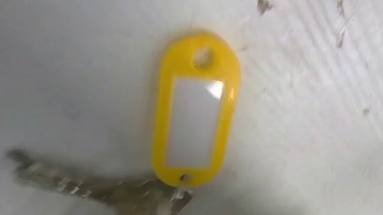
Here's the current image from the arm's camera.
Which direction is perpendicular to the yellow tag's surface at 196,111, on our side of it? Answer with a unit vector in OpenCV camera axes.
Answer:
[0.23, 0.55, -0.80]
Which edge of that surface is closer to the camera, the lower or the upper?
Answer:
the upper edge
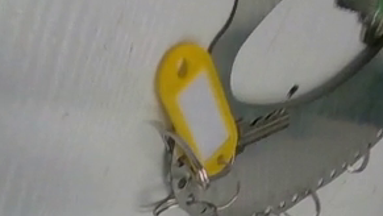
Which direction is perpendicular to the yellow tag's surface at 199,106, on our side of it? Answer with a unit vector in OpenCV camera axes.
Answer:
[0.70, 0.25, -0.67]
